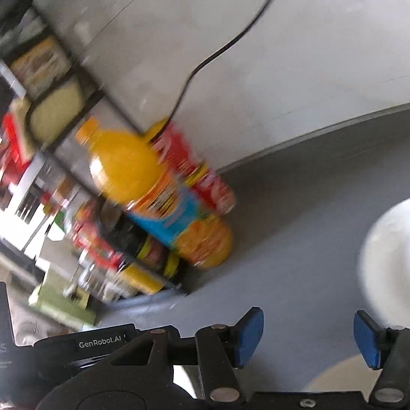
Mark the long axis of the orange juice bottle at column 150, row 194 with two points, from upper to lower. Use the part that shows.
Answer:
column 85, row 121 and column 221, row 263
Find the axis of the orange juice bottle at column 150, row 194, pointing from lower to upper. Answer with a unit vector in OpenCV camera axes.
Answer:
[-0.62, -0.66, -0.42]
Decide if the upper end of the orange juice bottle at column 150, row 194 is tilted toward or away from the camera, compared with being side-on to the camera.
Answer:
Toward
